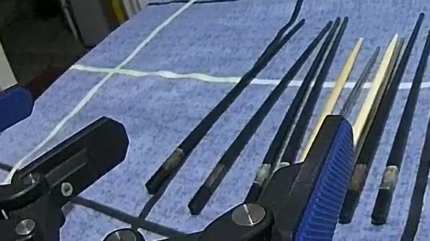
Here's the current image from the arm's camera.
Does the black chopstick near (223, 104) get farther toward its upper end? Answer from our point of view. yes
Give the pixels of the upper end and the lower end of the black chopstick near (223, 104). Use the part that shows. (302, 18) and (149, 192)
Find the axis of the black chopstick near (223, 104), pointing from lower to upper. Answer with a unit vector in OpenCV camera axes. (0.55, -0.61, 0.57)
